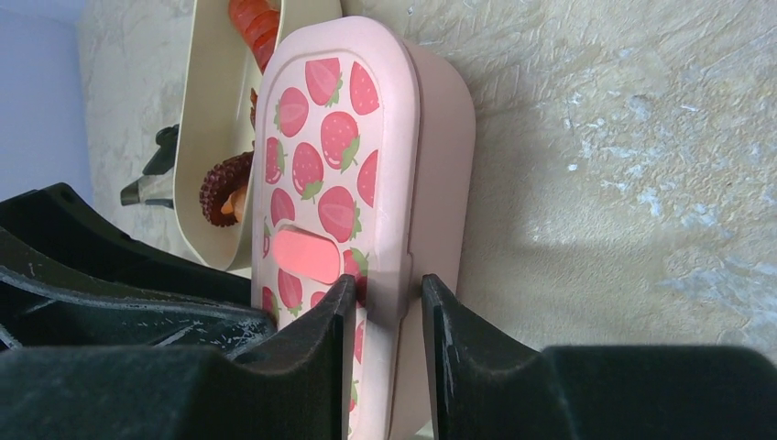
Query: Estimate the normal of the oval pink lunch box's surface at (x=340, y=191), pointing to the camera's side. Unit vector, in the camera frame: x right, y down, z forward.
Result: [-0.68, 0.06, -0.73]
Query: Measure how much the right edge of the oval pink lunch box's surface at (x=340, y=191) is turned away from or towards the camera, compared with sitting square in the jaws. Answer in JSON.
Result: {"direction": "towards", "degrees": 42}
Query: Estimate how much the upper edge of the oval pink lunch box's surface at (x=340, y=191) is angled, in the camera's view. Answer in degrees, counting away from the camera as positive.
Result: -1
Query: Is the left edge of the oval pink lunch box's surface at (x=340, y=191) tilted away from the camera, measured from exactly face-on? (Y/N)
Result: Y
